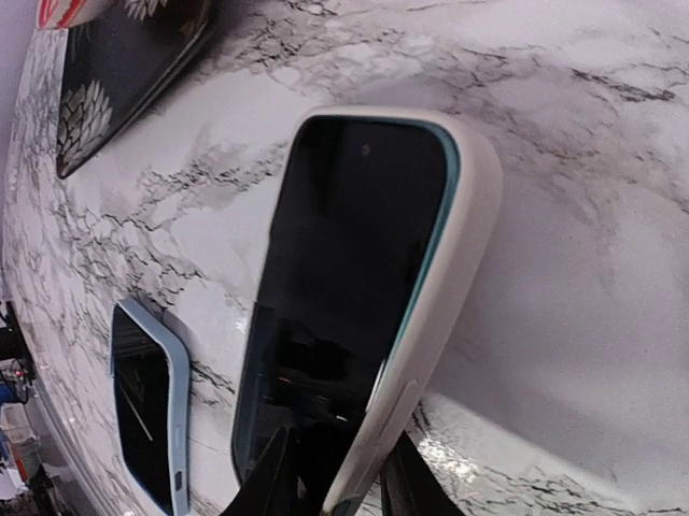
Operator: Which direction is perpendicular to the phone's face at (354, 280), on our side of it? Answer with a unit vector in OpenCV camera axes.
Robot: [-0.68, -0.06, -0.73]
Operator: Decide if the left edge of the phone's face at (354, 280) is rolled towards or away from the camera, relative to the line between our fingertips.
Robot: Away from the camera.
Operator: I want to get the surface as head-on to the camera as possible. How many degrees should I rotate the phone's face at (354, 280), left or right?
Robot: Turn it right by 41°.
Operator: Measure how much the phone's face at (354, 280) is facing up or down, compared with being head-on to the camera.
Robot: Up by 1°.
